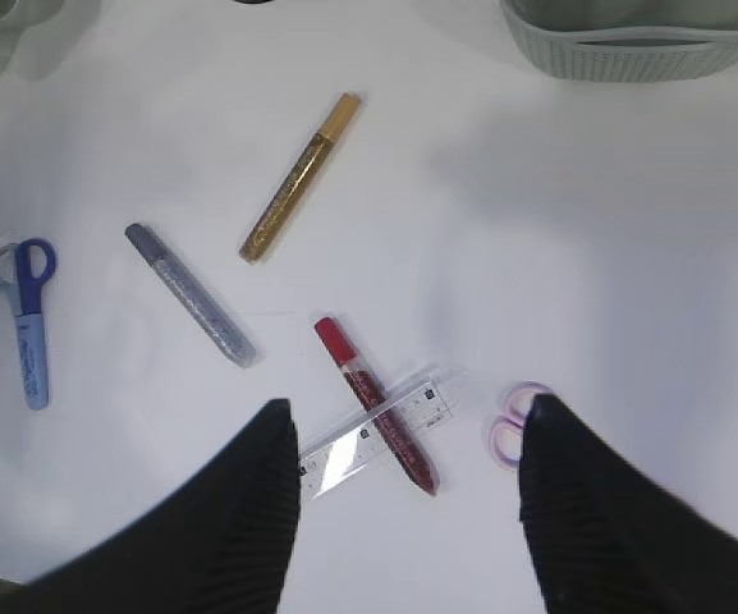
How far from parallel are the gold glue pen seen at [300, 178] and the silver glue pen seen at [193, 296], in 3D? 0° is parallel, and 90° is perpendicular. 79°
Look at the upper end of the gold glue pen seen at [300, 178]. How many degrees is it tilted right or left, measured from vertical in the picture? 33° right
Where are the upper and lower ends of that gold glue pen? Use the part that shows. [354, 95] and [246, 260]
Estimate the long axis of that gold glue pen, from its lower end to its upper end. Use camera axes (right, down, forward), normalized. [0.55, -0.82, -0.13]
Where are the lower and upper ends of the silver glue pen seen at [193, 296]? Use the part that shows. [251, 364] and [130, 224]
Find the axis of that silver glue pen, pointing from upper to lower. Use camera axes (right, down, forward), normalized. [0.66, 0.72, -0.22]
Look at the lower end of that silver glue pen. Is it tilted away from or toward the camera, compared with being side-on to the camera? toward
